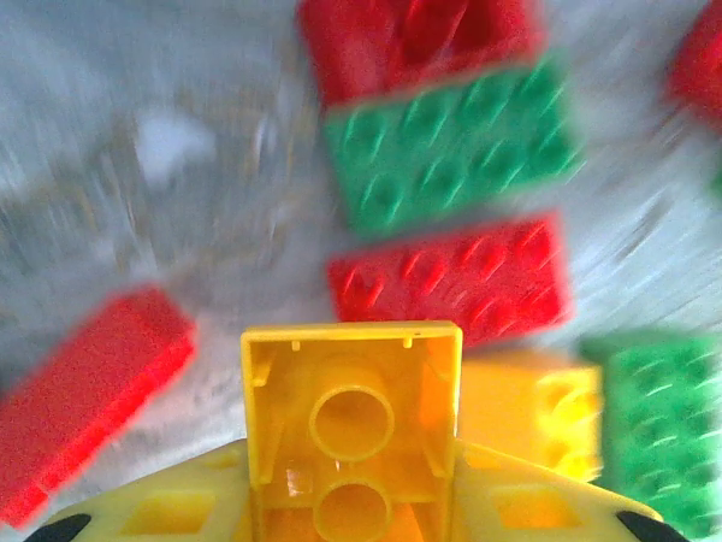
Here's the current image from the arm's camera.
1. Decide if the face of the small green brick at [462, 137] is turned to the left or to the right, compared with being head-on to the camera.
right
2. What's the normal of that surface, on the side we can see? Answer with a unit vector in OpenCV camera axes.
x=0.14, y=0.11, z=-0.98
